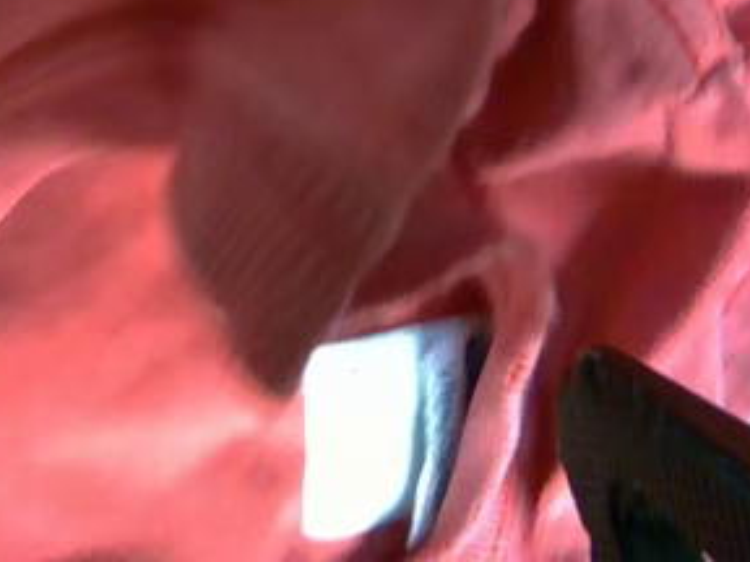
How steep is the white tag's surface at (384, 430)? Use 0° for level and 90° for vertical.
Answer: 10 degrees
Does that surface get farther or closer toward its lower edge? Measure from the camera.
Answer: Farther
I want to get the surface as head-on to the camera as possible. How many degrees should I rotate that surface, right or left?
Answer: Turn it 6 degrees left
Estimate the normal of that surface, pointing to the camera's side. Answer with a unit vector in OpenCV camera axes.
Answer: (0.08, 0.47, -0.88)
